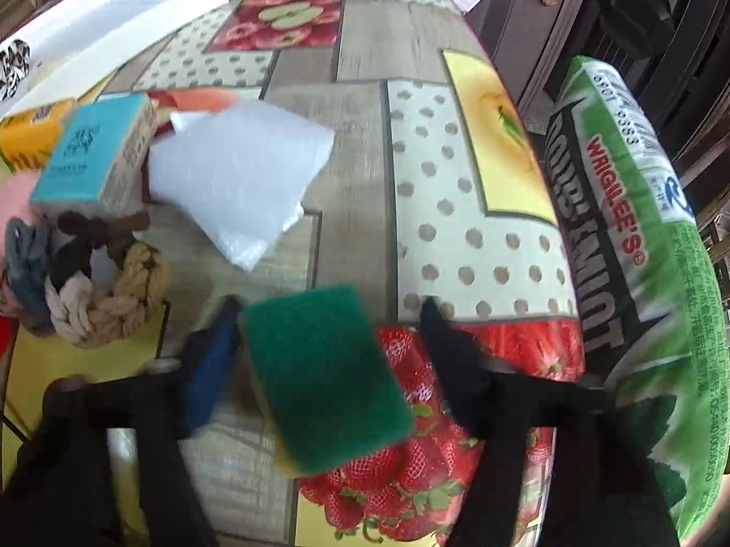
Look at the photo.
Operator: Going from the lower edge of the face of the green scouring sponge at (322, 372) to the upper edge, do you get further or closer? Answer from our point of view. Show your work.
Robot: Normal (right, down, forward): x=0.15, y=-0.46, z=-0.87
Result: further
